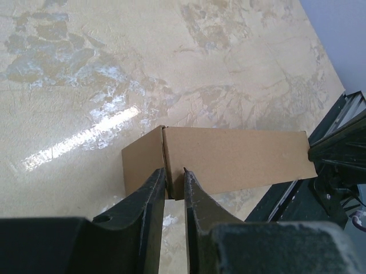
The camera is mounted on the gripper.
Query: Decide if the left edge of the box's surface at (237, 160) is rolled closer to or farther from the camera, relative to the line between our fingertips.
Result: closer
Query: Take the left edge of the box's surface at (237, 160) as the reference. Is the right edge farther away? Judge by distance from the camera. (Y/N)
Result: Y
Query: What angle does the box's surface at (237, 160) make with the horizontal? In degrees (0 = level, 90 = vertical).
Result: 2°
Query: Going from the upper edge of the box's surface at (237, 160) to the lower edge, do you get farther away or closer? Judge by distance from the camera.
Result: closer
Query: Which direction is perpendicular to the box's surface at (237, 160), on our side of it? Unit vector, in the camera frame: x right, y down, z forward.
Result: x=0.51, y=-0.27, z=-0.82
